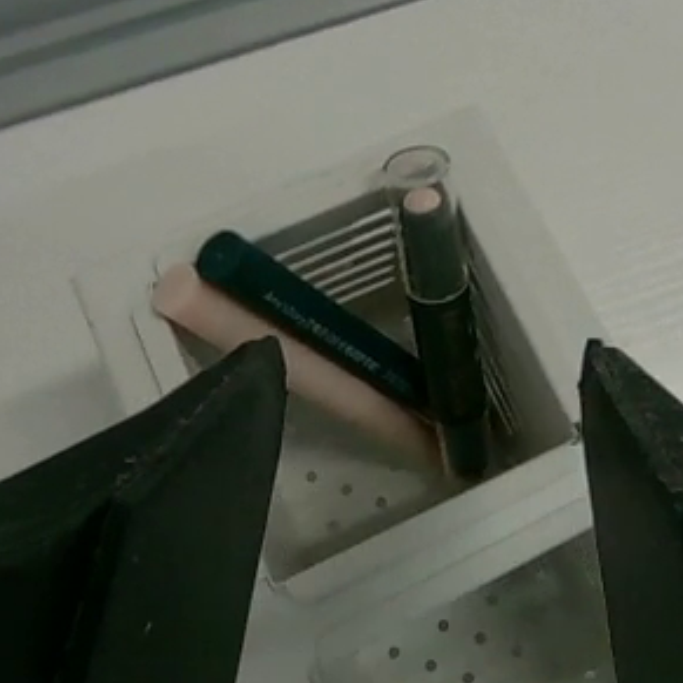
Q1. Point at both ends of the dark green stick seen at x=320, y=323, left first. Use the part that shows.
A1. x=202, y=245 and x=435, y=399

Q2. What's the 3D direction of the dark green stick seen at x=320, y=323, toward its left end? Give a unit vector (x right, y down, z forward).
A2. (-0.76, -0.51, -0.40)

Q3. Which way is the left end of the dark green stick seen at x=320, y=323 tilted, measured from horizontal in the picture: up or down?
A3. Up

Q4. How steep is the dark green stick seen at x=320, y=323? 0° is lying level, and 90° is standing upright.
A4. 35°

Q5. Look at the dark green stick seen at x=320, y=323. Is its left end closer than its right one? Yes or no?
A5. Yes

